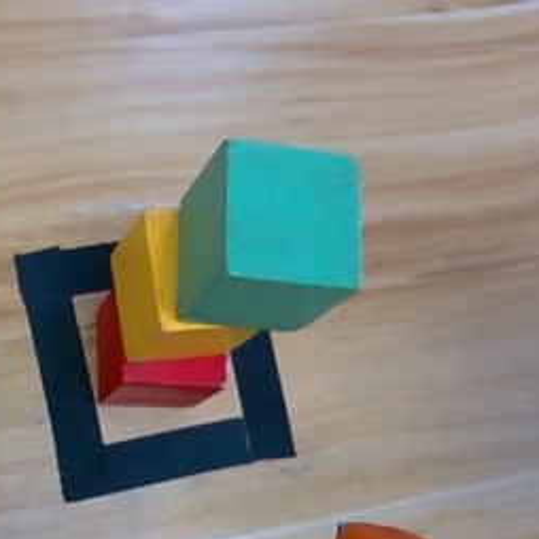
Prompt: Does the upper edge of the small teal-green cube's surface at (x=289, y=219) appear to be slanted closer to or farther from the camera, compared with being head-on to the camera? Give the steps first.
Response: Normal (right, down, forward): x=0.39, y=-0.31, z=-0.87
Result: Farther

